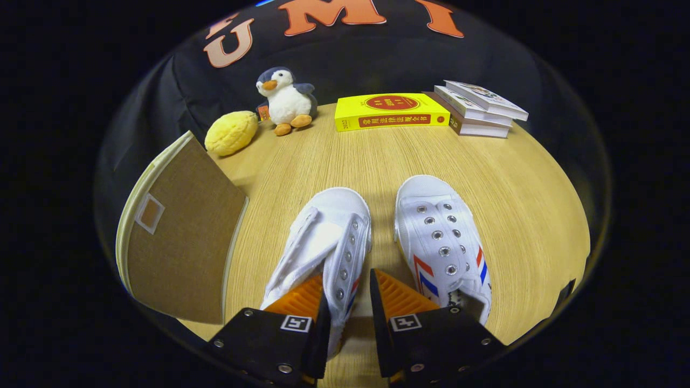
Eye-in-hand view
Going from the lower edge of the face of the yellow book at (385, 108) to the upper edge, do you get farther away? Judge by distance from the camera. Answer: yes
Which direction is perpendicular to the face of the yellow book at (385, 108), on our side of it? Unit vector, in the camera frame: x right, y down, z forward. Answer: x=-0.17, y=-0.59, z=-0.79
